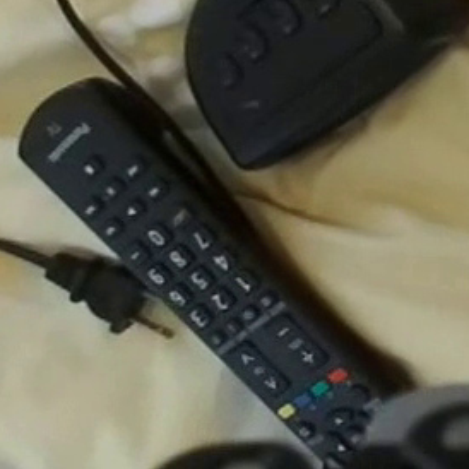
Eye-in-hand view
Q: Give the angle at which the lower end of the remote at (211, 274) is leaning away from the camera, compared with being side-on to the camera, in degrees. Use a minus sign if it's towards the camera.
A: 2
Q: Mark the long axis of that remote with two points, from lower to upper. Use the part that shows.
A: (367, 437) and (45, 100)
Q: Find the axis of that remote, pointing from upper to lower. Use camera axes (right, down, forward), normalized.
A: [0.66, 0.75, 0.03]
